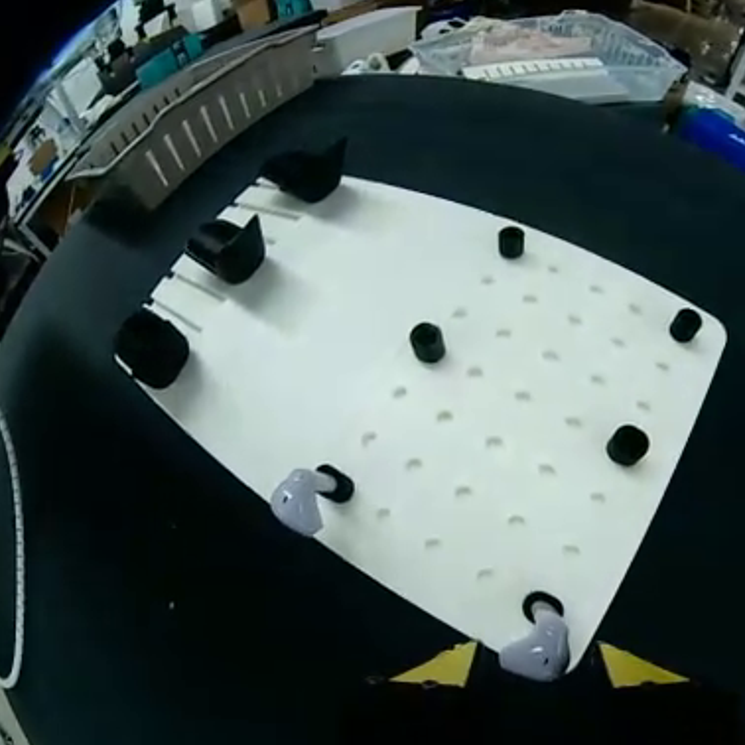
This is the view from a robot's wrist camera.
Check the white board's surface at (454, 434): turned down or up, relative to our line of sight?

up

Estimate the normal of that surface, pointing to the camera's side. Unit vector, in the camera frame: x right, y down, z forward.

x=-0.30, y=-0.46, z=-0.83

